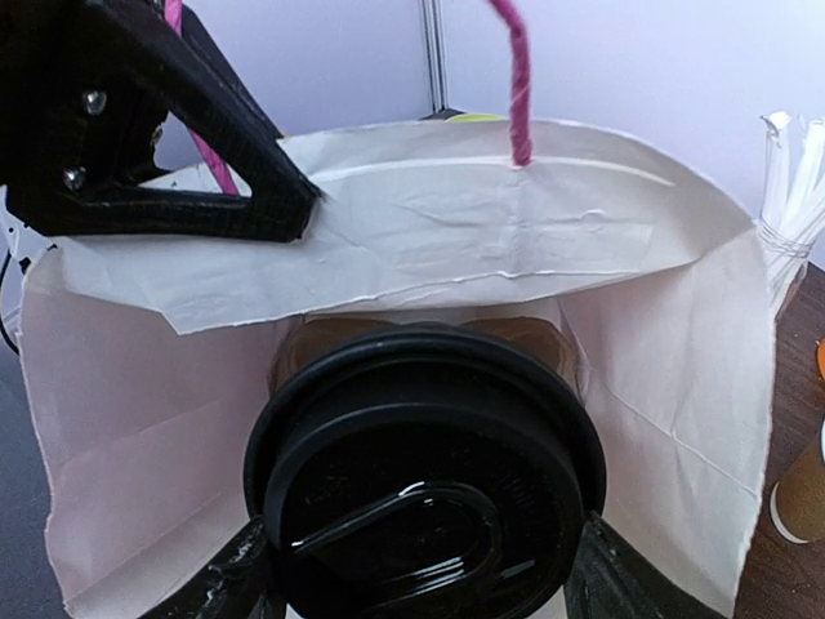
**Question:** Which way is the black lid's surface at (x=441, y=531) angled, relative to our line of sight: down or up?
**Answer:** Down.

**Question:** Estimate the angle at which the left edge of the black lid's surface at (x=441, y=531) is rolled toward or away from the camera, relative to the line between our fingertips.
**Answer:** Away by 2°.

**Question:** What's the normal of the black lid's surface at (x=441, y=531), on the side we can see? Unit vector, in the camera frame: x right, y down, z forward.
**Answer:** (-0.05, 0.15, -0.99)

